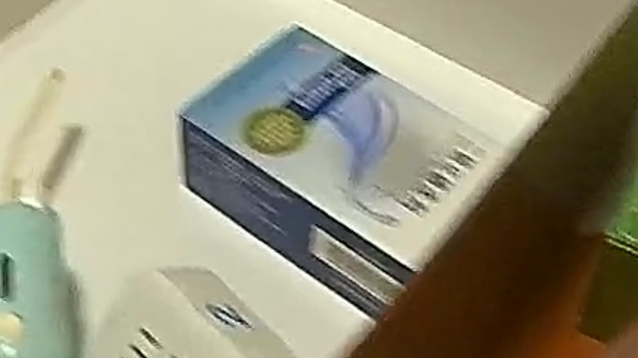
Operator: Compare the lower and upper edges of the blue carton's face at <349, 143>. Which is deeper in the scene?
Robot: The upper edge.
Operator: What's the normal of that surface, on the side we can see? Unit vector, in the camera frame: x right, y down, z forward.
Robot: (0.04, -0.64, -0.77)
